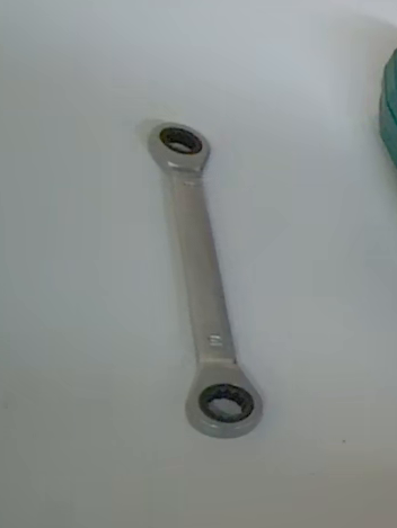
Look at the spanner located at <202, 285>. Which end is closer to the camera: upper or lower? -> lower
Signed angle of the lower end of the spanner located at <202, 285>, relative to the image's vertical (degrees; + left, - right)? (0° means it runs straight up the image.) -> -10
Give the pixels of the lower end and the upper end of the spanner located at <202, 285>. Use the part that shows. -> <230, 437> and <173, 123>
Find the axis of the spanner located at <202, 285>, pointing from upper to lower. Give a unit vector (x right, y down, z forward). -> (0.07, 0.80, -0.60)
